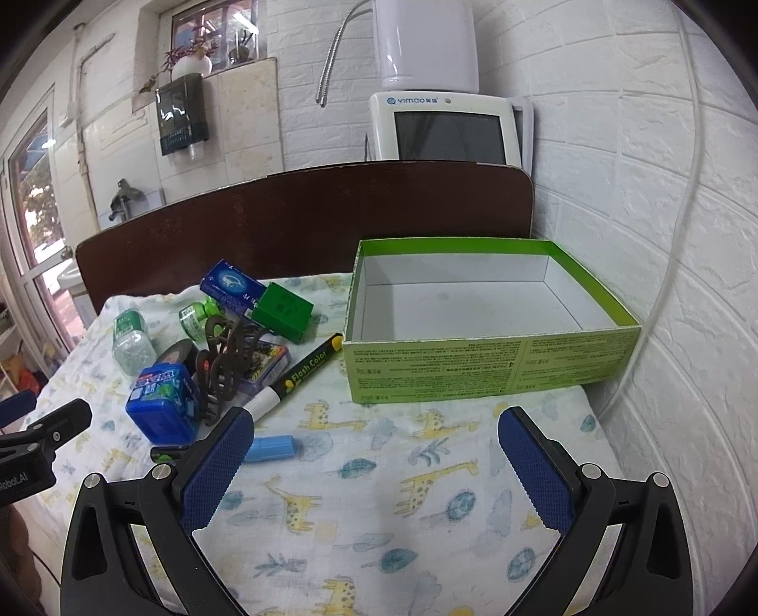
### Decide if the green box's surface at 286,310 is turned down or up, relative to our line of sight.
up

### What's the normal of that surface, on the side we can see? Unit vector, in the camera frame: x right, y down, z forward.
(0.58, -0.68, -0.44)

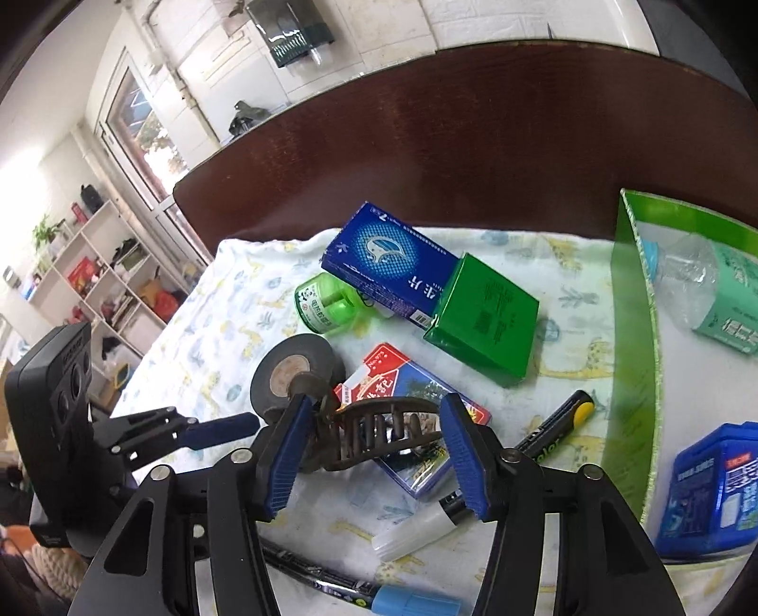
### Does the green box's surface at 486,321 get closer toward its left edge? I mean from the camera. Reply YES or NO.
YES

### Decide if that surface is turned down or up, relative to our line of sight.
up

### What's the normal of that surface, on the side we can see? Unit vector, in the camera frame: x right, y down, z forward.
(0.24, -0.43, -0.87)

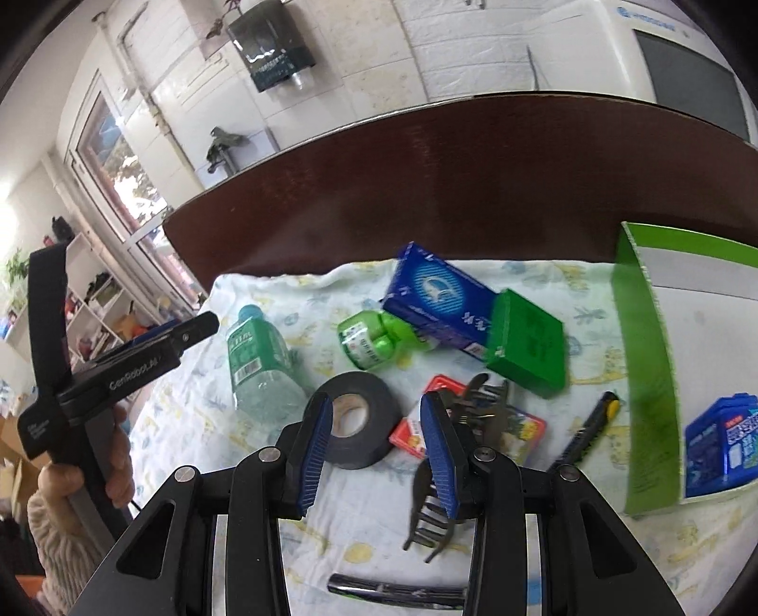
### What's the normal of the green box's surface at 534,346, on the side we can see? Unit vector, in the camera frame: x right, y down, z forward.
(0.30, -0.51, -0.81)

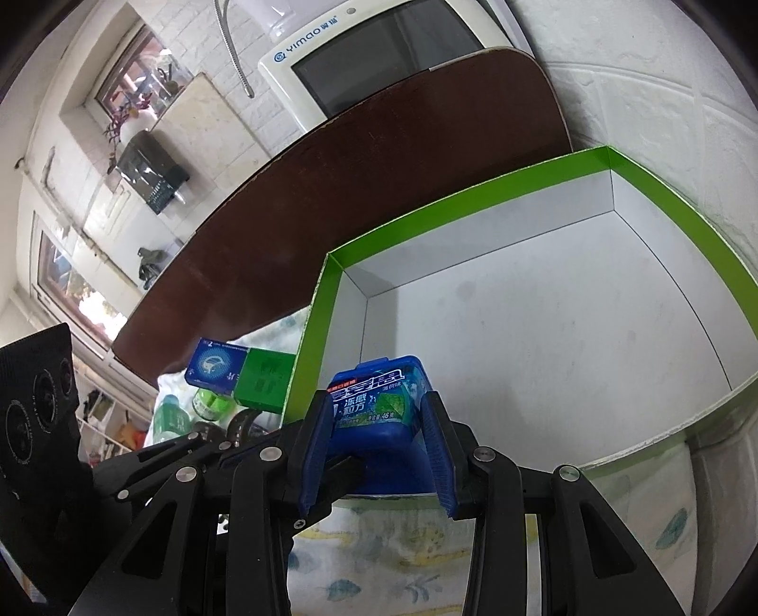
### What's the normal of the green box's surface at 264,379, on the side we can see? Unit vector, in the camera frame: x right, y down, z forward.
(0.15, -0.69, -0.71)

